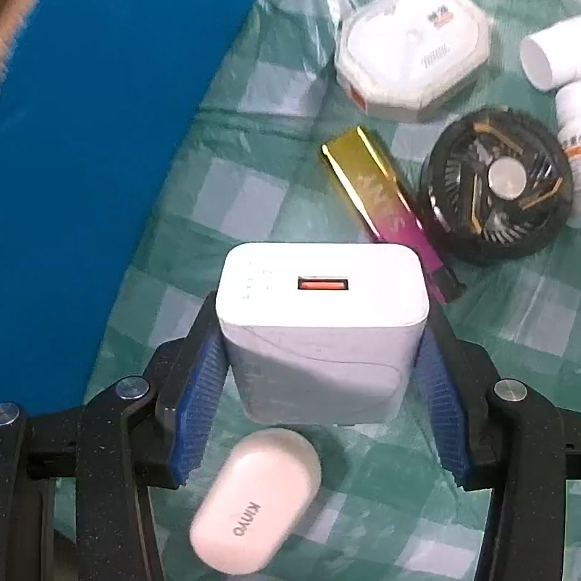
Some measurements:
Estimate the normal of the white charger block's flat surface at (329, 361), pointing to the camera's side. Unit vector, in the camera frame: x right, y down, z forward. [-0.08, 0.73, -0.68]
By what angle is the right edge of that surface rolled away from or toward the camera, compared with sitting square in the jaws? 2° toward the camera
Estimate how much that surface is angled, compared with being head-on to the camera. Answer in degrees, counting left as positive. 1
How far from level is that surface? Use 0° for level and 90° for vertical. 46°
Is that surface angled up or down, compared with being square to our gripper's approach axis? down
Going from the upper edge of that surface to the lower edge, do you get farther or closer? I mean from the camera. farther
